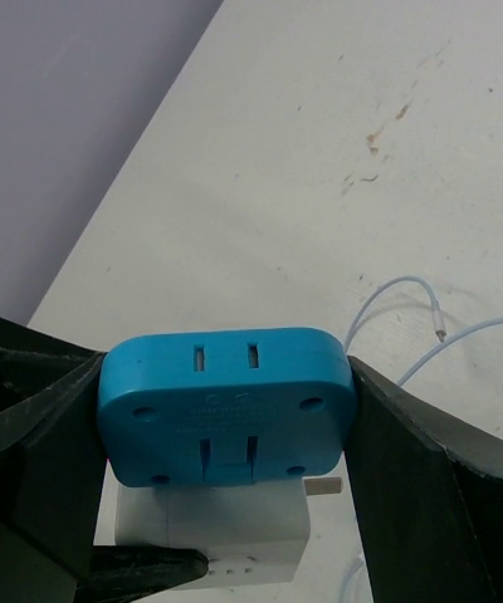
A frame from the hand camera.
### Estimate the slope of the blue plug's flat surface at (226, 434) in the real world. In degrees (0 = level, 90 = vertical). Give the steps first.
Normal (right, down, forward): (0.10, 0.69, -0.72)
Up: (-0.49, -0.31, -0.82)
Result: 71°

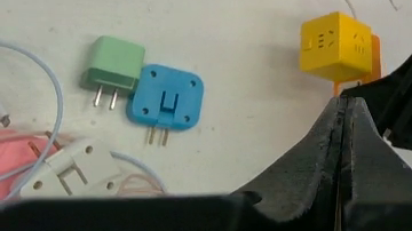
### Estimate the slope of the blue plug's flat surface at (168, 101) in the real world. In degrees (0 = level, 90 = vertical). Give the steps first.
Normal (right, down, forward): (0.45, -0.14, -0.88)
Up: (0.45, -0.15, -0.88)
Result: 0°

